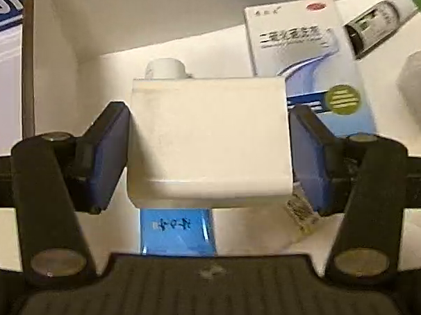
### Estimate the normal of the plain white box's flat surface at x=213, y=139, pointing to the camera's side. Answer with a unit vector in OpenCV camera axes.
x=-0.04, y=-0.27, z=-0.96

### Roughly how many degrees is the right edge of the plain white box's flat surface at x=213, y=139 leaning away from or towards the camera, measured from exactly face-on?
2° towards

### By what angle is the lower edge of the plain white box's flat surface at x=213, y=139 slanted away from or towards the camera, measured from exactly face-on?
18° towards

